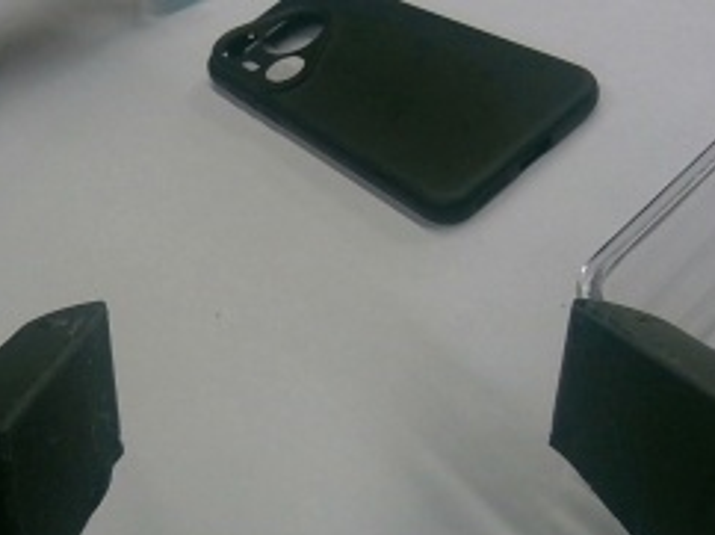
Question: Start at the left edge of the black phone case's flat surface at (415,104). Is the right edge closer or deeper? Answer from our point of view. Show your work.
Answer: Normal (right, down, forward): [-0.24, -0.61, -0.76]
Result: Closer.

